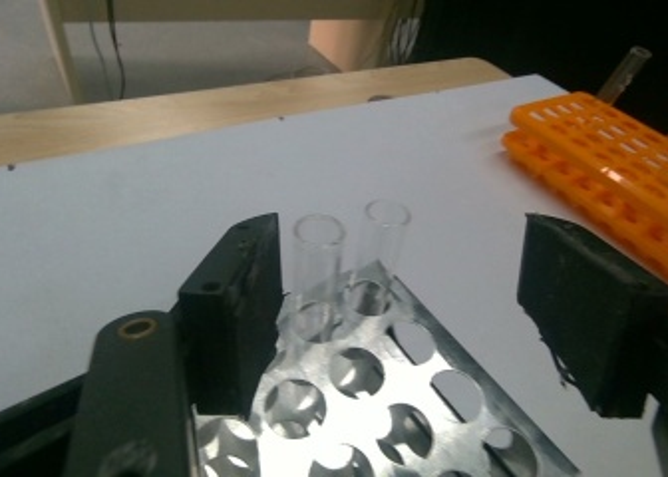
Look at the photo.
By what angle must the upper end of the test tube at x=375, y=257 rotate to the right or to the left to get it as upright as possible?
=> turn it 5° to the right
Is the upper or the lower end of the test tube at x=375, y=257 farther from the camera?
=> the lower end
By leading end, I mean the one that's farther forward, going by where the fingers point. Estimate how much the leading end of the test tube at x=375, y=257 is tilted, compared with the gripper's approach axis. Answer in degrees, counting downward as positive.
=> 67
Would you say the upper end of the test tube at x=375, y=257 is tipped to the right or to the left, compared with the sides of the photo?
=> to the right
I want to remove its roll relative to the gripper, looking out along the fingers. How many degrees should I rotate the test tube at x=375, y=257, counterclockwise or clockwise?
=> turn it 8° counterclockwise
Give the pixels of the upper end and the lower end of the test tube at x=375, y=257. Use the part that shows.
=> x=386, y=200 and x=363, y=314
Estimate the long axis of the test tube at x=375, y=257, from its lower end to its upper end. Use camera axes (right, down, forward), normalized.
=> [0.09, -0.76, -0.64]
